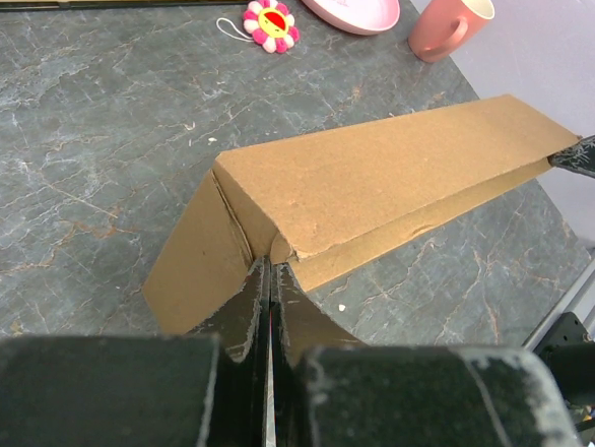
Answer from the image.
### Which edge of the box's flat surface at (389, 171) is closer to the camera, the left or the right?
left

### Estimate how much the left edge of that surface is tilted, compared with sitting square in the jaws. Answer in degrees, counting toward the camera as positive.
15

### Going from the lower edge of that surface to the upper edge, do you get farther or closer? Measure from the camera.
farther

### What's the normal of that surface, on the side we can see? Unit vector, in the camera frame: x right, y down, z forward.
(0.29, -0.67, -0.68)

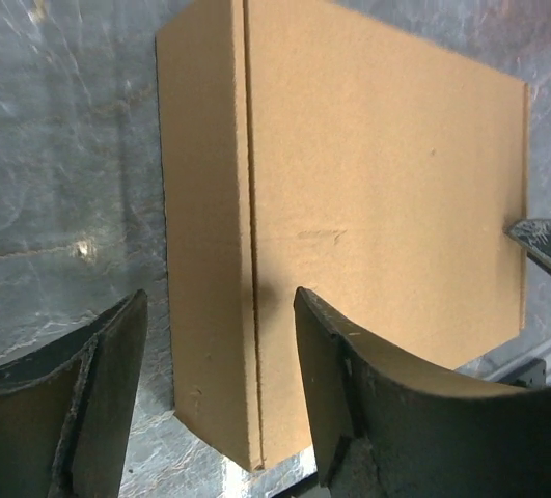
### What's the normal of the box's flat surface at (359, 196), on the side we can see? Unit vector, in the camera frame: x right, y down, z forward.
(0.67, 0.04, -0.74)

